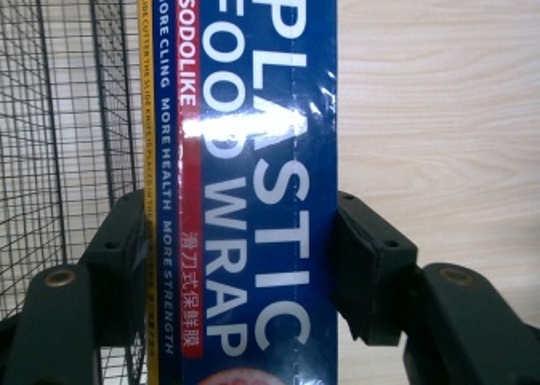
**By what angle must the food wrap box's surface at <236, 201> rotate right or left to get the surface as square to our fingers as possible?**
turn it left by 13°

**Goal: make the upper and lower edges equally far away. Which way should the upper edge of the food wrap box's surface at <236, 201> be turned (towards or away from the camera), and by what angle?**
turn it away from the camera by 2°

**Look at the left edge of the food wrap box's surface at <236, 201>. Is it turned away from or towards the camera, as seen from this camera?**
towards

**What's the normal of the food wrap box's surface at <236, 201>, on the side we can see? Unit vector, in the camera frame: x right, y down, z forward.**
x=0.40, y=0.01, z=-0.92

